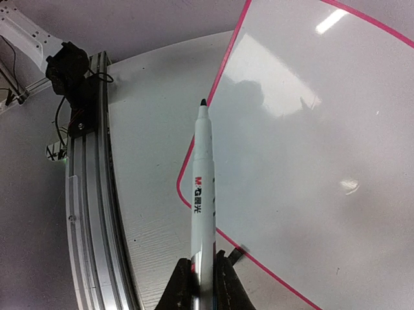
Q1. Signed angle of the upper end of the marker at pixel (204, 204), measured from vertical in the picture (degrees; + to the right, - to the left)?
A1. 0

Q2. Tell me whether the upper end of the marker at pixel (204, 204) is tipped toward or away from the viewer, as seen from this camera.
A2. away

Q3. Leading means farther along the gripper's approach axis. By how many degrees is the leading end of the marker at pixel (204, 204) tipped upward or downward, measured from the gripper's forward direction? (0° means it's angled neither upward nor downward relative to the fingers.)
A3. up by 40 degrees

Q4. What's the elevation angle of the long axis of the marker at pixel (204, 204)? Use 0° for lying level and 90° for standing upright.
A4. 8 degrees

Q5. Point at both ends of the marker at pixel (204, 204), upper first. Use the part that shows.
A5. (203, 99) and (204, 309)

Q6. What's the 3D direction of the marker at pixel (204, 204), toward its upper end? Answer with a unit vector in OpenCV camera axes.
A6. x=-0.01, y=-0.92, z=0.40

